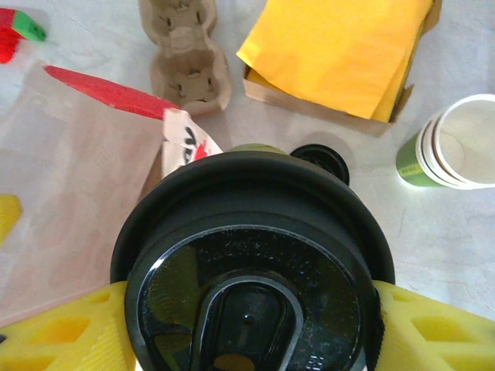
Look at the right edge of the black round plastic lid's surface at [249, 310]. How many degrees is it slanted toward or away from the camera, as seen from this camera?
0°

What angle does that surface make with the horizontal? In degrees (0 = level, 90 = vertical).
19°

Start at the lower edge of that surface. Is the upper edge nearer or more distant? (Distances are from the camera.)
nearer

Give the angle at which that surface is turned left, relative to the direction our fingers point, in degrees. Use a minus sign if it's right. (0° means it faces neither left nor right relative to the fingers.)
1

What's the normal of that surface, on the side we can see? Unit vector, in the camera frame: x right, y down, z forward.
[-0.01, 0.22, -0.98]

